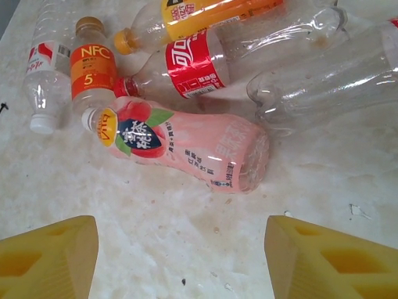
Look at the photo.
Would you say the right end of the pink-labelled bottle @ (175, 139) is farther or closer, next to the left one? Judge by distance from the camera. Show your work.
Ends: right (266, 166); left (83, 112)
Axis, left to right (right, down, forward): x=0.86, y=0.25, z=-0.45
Result: Closer

